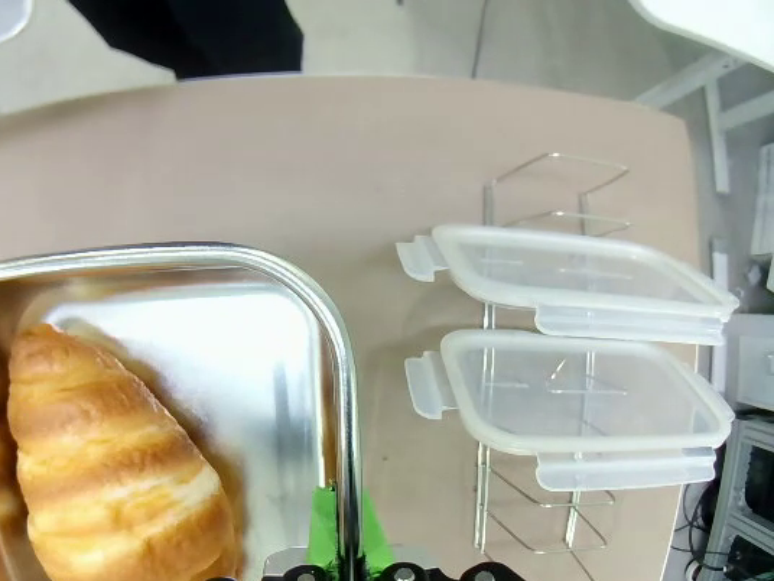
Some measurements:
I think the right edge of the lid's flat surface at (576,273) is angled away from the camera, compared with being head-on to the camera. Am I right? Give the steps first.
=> Normal (right, down, forward): [0.07, -0.94, -0.34]
Result: Yes
